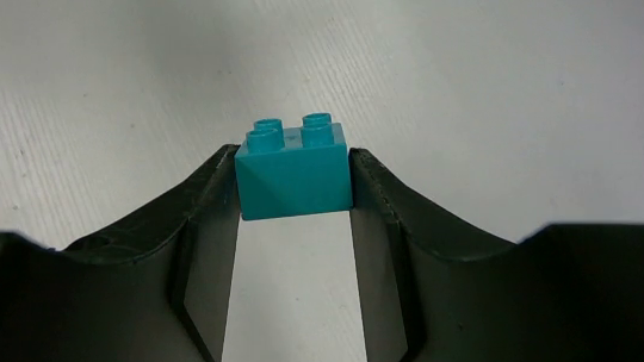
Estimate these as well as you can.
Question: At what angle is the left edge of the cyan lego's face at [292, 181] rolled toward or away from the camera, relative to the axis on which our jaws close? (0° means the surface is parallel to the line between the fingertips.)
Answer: 1 deg away from the camera.

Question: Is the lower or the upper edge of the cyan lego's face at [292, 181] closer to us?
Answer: The upper edge.

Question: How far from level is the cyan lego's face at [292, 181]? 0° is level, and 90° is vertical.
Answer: 25 deg.

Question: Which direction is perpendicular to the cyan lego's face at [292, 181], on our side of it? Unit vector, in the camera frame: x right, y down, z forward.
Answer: (0.01, 0.37, -0.93)

